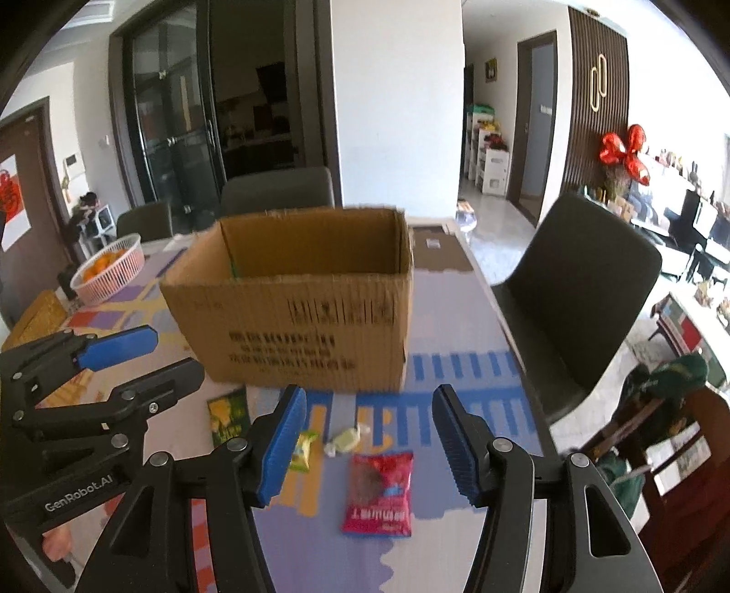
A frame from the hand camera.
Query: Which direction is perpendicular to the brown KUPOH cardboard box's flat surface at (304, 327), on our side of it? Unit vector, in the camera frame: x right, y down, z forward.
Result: x=-0.06, y=0.63, z=-0.78
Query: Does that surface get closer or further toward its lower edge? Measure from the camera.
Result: Further.
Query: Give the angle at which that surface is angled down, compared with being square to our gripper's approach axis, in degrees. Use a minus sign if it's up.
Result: 28
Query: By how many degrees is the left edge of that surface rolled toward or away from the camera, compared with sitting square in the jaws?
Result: 3° away.
